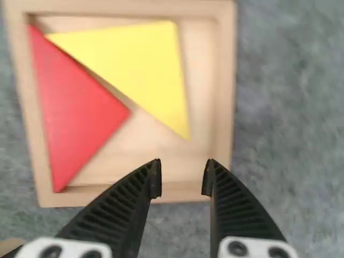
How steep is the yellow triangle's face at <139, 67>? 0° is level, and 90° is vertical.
1°
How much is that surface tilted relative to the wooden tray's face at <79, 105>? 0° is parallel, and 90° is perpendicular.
1°
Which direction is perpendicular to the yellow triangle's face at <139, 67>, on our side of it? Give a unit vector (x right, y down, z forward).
(0.09, 0.26, -0.96)
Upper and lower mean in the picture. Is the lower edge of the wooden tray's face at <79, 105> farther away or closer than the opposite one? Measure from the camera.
farther away
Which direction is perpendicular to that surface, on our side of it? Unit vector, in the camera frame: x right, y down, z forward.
(0.11, 0.25, -0.96)
